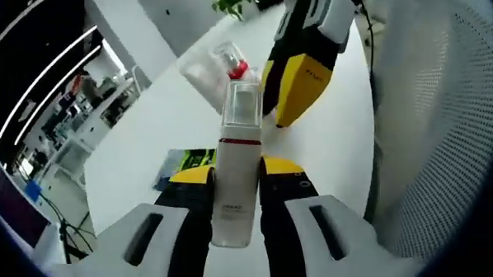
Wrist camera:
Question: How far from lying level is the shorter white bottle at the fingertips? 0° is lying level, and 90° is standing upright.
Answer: 24 degrees

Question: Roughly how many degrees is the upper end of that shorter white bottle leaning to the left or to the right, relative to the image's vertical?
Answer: To the right by 7 degrees

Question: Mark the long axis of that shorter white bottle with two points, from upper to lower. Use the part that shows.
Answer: (247,81) and (227,247)

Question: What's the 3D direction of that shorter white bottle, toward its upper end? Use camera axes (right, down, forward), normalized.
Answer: (0.09, -0.99, 0.14)

